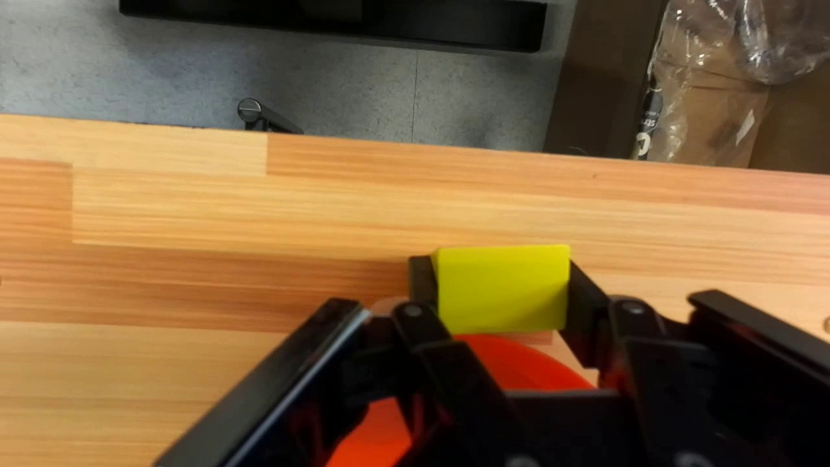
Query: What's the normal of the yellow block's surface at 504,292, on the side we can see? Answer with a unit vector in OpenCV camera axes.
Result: (0.07, 0.12, -0.99)
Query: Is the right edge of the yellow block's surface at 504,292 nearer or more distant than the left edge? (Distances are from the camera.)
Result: More distant
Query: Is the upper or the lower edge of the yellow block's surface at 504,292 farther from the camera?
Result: Lower
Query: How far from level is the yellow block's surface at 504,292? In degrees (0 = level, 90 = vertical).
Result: 0°
